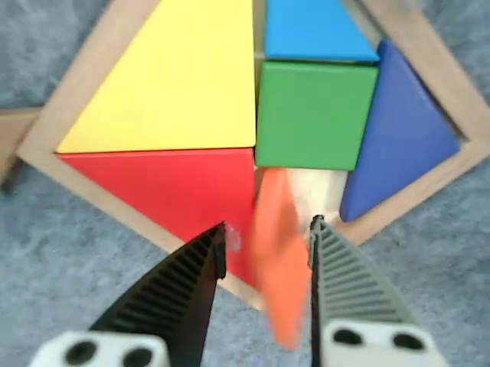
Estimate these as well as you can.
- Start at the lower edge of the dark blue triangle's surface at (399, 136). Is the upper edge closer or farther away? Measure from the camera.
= closer
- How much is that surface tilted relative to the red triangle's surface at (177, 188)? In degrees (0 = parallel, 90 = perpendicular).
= 3 degrees
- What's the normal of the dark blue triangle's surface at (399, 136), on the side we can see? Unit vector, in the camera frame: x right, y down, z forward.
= [0.03, 0.51, -0.86]
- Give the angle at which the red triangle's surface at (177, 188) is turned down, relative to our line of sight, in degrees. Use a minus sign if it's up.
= 33
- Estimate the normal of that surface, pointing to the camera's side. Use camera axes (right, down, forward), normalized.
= [-0.01, 0.53, -0.85]
